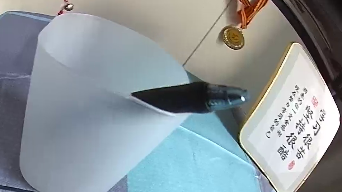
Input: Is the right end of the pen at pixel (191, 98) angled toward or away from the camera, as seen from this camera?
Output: toward the camera
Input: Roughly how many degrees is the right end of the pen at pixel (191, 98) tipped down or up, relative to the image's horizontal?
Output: 0°
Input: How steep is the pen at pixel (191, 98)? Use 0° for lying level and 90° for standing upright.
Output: 48°
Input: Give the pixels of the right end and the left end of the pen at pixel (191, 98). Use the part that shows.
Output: (249, 100) and (132, 101)
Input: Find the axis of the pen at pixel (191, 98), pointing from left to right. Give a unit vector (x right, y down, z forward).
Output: x=0.97, y=-0.10, z=-0.23
